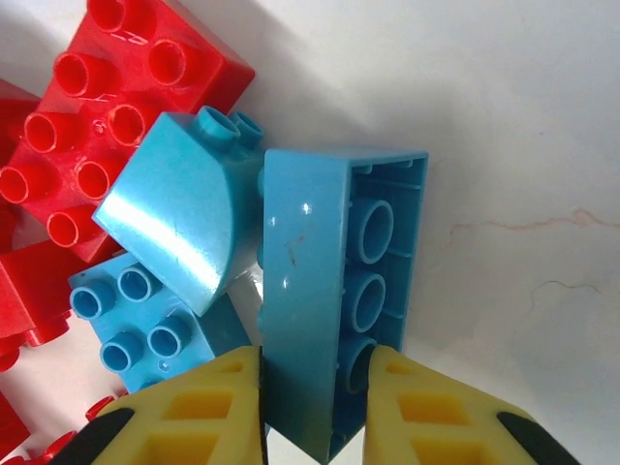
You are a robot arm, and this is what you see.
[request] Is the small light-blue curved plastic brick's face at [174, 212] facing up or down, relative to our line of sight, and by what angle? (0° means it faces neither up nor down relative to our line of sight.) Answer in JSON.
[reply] {"direction": "down", "degrees": 12}
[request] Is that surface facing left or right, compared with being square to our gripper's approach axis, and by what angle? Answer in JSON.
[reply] {"direction": "left", "degrees": 10}
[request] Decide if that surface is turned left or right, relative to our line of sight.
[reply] left
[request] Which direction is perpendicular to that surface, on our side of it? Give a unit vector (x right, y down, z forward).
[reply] (-0.18, 0.23, -0.96)
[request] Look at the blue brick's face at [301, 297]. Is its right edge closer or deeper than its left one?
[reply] closer
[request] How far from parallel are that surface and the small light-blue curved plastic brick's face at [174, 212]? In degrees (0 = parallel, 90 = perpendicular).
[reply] 16 degrees
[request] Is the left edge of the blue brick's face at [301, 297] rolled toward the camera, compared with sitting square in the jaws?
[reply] no
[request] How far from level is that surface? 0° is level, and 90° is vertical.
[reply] 15 degrees
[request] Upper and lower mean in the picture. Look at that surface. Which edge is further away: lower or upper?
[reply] lower
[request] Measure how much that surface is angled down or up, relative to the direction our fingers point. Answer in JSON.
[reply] {"direction": "up", "degrees": 12}
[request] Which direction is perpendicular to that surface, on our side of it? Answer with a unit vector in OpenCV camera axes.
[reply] (-0.44, 0.23, -0.87)
